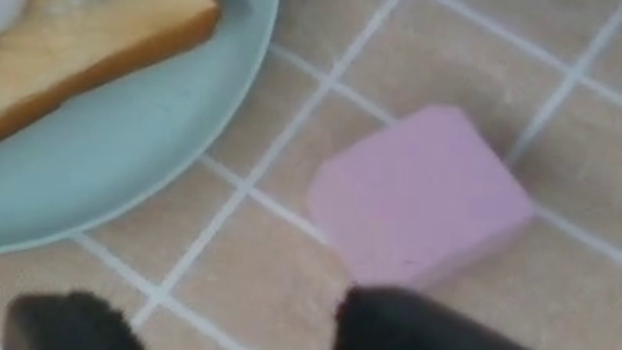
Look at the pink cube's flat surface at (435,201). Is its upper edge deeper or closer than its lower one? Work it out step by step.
Normal (right, down, forward): x=0.16, y=-0.35, z=-0.92
Result: deeper
